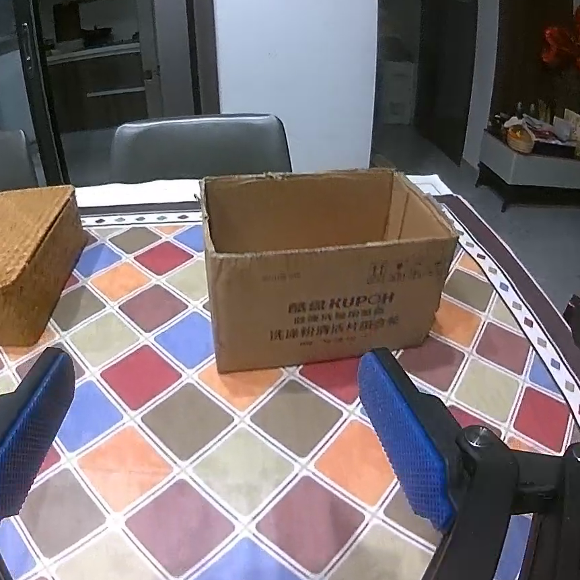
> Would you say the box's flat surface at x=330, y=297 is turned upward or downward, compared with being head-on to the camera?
down
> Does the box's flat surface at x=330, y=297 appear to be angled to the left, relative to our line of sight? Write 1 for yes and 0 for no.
0
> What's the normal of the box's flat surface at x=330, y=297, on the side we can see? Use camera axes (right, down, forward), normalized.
x=0.19, y=0.65, z=-0.73
